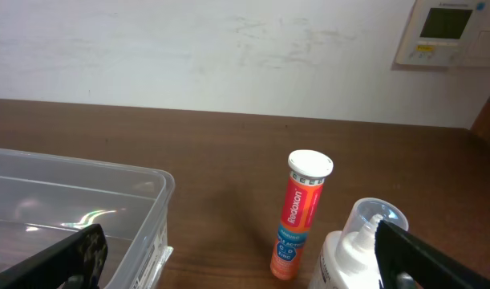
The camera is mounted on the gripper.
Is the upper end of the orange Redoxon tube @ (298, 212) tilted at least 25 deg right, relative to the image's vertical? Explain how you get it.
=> Ends: upper (316, 151); lower (279, 278)
Result: no
